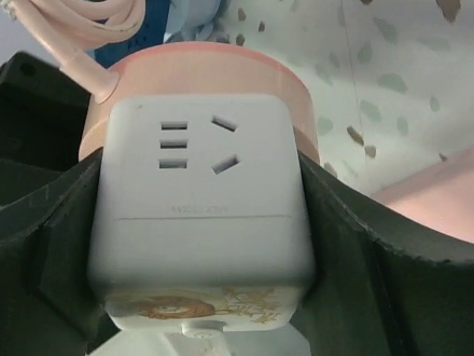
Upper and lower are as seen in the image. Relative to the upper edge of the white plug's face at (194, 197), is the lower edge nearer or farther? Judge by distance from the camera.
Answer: Nearer
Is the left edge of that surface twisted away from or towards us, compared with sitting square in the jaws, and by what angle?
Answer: 0 degrees
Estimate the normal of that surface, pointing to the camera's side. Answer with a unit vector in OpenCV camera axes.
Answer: x=0.06, y=-0.43, z=-0.90
